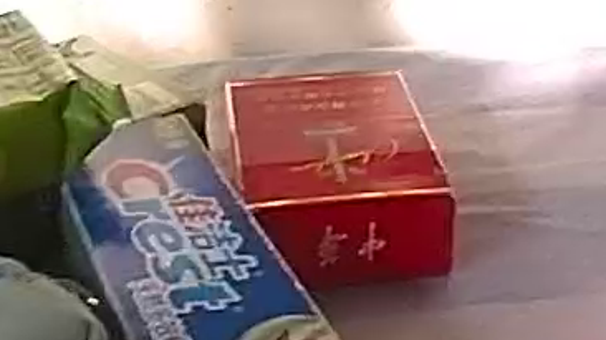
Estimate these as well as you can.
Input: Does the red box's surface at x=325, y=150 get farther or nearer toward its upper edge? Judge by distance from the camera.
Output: Farther.
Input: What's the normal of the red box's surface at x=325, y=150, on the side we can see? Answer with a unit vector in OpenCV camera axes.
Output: [0.00, -0.91, -0.42]
